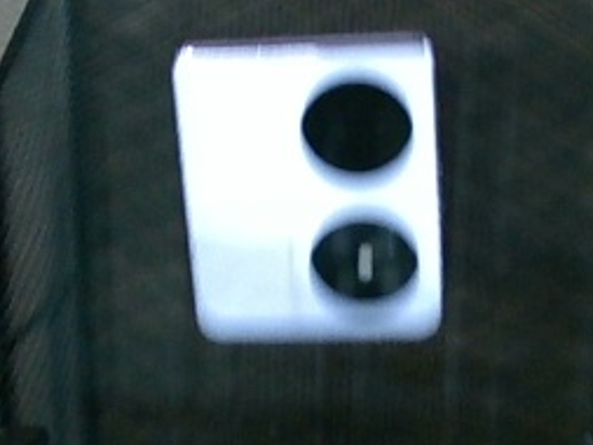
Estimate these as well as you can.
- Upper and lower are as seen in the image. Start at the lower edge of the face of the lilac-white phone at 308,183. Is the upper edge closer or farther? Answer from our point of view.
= closer
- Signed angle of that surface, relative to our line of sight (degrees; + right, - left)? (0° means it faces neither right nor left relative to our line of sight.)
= -9
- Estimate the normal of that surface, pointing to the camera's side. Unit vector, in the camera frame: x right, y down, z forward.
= (-0.15, 0.52, -0.84)
